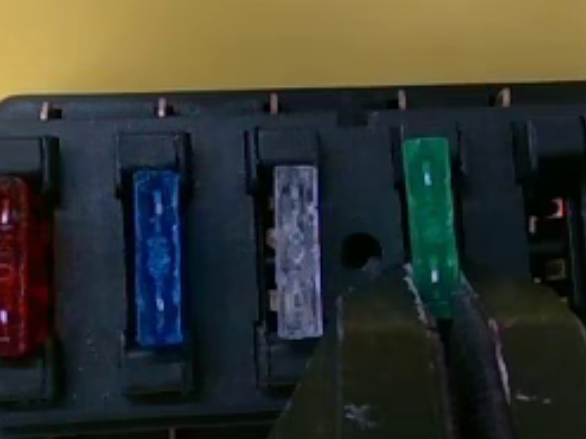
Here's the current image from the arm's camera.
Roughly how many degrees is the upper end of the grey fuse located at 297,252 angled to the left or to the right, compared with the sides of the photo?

1° left

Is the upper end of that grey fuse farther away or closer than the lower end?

farther away

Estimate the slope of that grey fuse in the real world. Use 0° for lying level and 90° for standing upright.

1°

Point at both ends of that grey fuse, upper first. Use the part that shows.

296,165 and 298,340

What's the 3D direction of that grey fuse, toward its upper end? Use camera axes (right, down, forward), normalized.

(-0.01, -0.98, 0.19)

